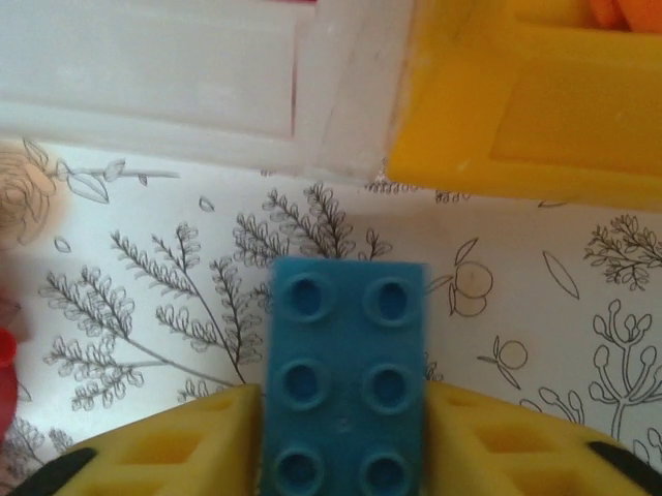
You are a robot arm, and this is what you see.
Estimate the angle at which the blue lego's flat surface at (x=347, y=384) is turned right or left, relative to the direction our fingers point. right by 1 degree
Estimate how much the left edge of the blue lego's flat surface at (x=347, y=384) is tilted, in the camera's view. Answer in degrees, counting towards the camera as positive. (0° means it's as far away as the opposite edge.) 3
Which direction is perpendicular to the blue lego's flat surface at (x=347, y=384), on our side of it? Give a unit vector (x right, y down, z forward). (0.01, -0.06, -1.00)
